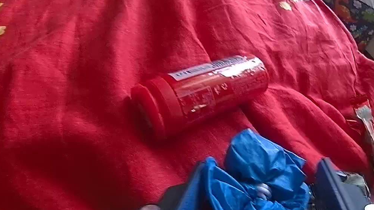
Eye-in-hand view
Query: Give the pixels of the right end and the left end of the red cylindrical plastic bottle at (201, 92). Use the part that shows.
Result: (266, 70) and (137, 116)
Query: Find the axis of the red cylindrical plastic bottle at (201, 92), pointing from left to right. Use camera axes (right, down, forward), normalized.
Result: [0.83, -0.32, 0.46]
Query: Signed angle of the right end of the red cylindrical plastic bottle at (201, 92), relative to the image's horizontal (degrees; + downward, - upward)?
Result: -20
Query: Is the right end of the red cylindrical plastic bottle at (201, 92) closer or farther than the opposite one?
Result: farther
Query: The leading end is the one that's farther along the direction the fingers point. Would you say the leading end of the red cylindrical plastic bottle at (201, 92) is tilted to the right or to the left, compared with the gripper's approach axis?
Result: right
